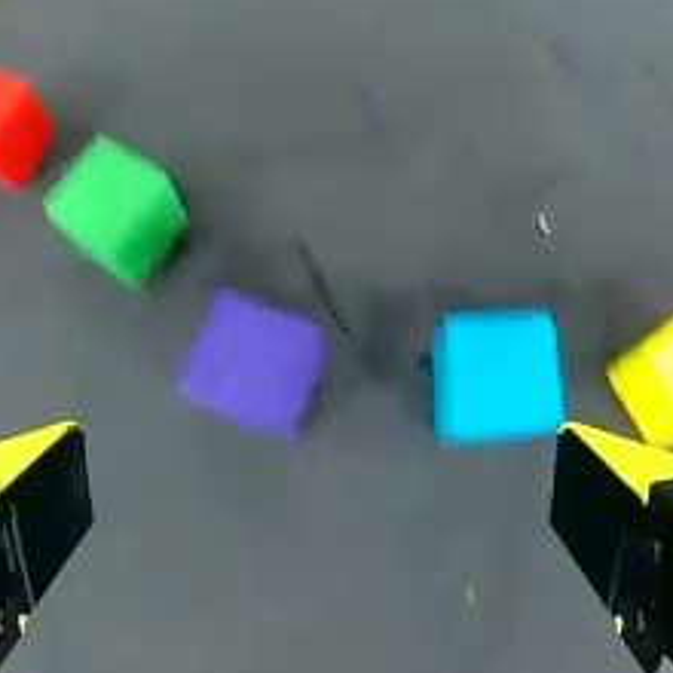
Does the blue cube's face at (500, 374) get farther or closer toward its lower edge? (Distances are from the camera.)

Closer

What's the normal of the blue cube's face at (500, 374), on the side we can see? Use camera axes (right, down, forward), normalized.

x=-0.02, y=-0.24, z=-0.97

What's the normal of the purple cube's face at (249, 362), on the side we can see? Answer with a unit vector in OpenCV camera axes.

x=-0.01, y=-0.25, z=-0.97

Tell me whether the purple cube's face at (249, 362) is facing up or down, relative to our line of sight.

Up

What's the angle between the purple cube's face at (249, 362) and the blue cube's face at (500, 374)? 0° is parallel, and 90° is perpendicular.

1 degree

